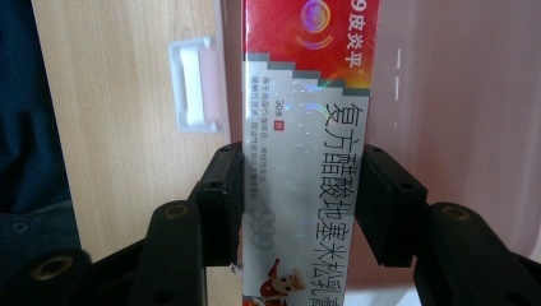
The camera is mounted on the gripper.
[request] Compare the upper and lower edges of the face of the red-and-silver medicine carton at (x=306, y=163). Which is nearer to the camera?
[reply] Upper
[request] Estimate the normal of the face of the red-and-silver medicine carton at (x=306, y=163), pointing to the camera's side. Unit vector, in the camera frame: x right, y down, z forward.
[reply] (-0.06, 0.23, -0.97)
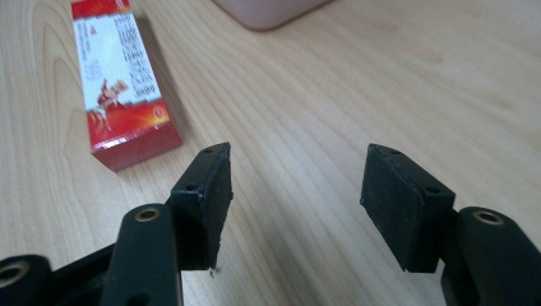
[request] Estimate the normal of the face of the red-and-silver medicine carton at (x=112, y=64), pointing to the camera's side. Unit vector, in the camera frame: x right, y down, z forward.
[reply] (-0.04, -0.53, -0.85)
